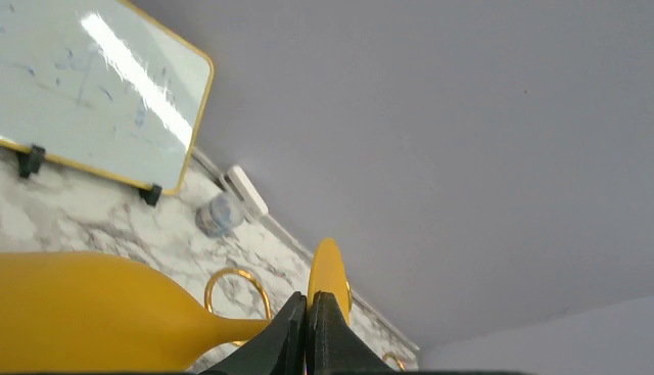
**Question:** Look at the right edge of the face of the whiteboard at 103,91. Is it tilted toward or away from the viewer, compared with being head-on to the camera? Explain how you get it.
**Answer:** Normal (right, down, forward): (0.78, 0.12, -0.62)
Result: Away

